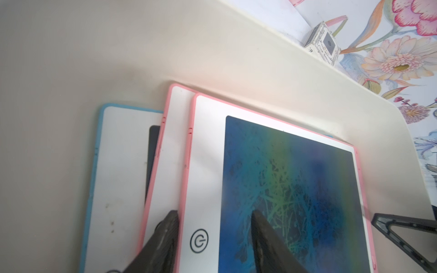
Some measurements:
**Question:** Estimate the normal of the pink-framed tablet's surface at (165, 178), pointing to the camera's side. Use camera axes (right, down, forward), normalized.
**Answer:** (0.40, -0.23, -0.89)

